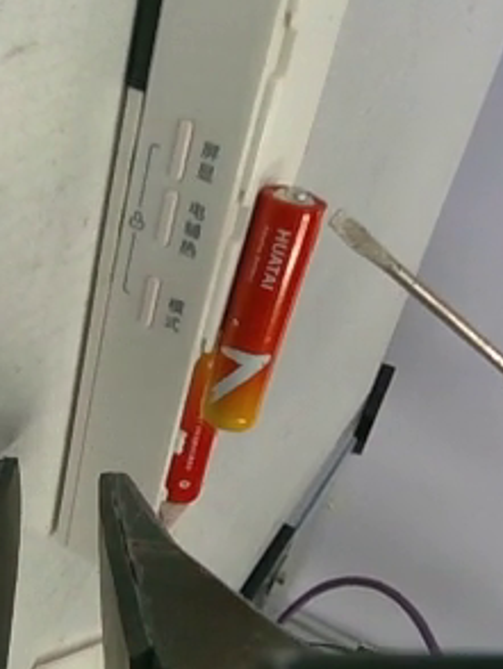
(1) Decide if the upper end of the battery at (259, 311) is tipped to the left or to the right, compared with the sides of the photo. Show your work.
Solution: Ends: upper (297, 188); lower (223, 430)
Result: Right
